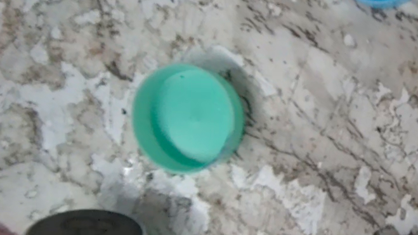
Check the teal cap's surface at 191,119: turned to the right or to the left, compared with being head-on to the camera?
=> Left.
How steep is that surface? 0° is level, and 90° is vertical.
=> 2 degrees.
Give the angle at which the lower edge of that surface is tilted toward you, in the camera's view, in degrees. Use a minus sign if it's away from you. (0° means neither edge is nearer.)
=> -3
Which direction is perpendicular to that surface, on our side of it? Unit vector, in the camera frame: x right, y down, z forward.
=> x=-0.47, y=0.05, z=-0.88
